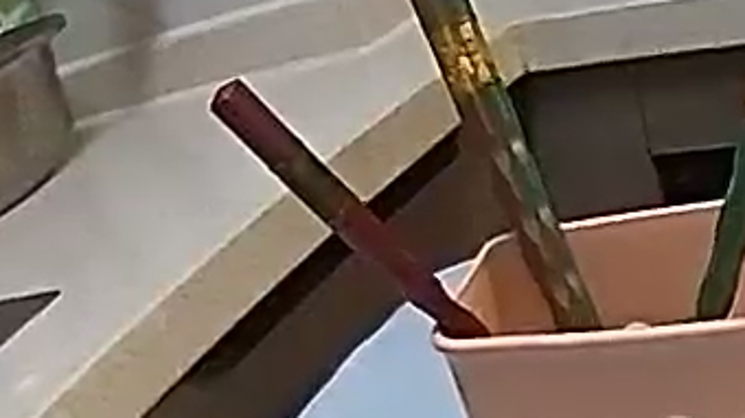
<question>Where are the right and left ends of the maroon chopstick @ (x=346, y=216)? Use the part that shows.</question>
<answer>(x=478, y=343) and (x=218, y=87)</answer>
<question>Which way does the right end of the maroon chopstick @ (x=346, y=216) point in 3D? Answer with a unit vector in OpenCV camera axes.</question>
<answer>[0.68, 0.66, 0.33]</answer>
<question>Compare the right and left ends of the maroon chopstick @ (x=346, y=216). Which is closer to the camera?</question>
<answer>the left end</answer>
